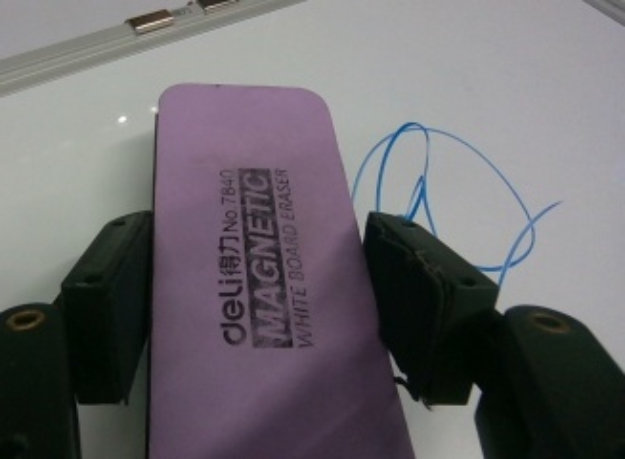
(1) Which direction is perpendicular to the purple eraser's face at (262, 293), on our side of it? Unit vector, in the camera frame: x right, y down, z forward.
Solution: (0.27, -0.48, -0.84)
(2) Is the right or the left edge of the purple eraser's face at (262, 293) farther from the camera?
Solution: Right.
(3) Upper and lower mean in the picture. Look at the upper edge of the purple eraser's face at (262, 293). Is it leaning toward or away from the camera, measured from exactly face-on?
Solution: Away.
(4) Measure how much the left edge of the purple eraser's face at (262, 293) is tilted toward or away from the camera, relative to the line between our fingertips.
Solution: Toward by 5 deg.
